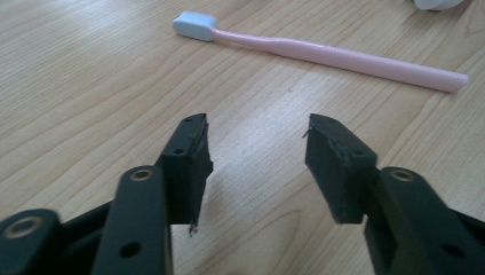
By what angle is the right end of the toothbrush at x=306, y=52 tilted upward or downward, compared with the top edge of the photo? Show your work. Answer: Ends: right x=465, y=86; left x=172, y=24
Result: Downward by 12 degrees
